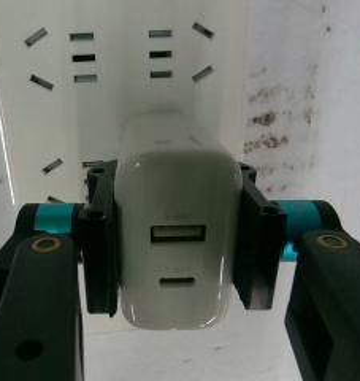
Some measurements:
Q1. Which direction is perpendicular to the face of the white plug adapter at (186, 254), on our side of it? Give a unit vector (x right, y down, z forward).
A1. (0.14, 0.34, -0.93)

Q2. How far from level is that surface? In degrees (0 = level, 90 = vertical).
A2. 6 degrees.

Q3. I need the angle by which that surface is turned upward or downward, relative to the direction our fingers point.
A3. 2 degrees downward.

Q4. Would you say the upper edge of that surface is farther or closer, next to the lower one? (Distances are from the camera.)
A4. Closer.

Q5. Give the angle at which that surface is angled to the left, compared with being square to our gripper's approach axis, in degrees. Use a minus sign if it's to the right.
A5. 0

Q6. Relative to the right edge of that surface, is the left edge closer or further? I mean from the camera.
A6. Closer.

